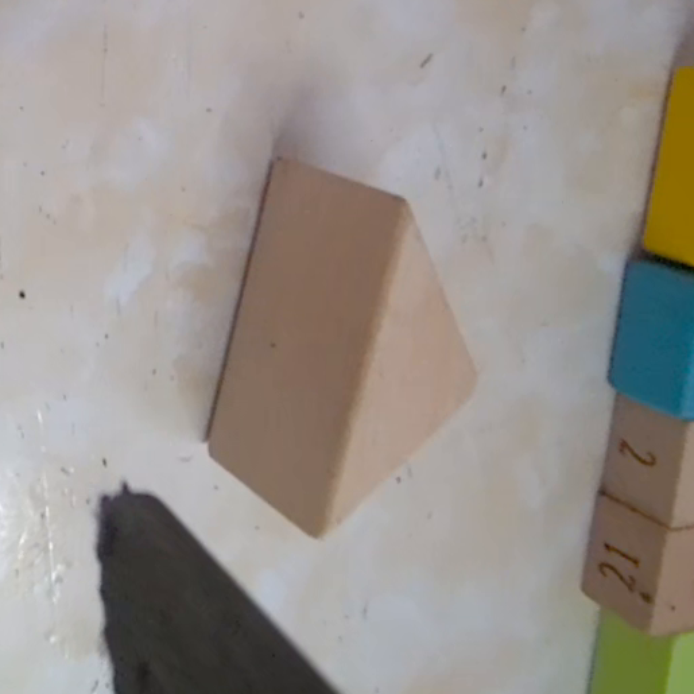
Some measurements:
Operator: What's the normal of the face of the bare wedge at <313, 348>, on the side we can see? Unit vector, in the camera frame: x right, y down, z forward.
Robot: [-0.62, -0.04, -0.78]
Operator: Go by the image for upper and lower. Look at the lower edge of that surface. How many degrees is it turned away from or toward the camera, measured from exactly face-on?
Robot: toward by 3 deg
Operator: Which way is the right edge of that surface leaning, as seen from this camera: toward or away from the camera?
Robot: toward
